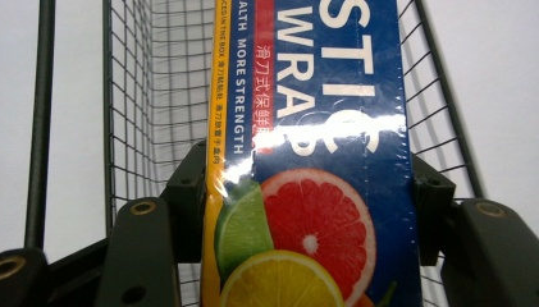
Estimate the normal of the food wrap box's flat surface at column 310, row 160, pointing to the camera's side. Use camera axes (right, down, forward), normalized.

x=-0.01, y=-0.21, z=-0.98

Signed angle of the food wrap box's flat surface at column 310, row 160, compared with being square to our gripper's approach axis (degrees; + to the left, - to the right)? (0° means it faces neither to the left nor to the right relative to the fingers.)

1

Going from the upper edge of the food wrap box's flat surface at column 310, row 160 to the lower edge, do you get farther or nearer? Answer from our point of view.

Nearer.

